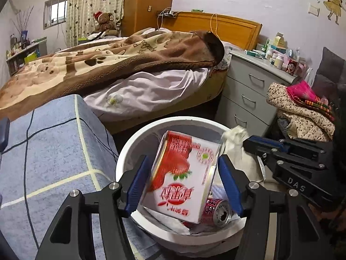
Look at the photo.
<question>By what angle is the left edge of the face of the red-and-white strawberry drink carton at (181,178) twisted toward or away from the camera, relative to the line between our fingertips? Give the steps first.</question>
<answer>Normal (right, down, forward): (-0.16, -0.53, -0.83)
Line between the fingertips: (1.00, 0.01, -0.07)
Result: 6 degrees away</answer>
